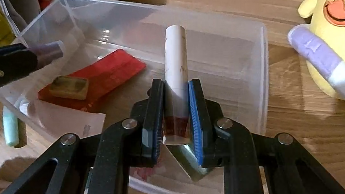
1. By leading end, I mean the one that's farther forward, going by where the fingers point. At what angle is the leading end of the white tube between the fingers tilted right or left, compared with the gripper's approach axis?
1 deg right
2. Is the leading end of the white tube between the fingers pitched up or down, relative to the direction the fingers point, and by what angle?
31 deg up
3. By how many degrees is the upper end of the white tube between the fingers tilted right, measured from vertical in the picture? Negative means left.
1
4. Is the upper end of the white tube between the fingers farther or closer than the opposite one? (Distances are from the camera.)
Farther
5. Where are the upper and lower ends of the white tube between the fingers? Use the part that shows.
(176, 25) and (175, 144)
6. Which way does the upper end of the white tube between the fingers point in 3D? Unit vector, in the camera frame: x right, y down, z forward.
x=0.02, y=-0.89, z=0.45
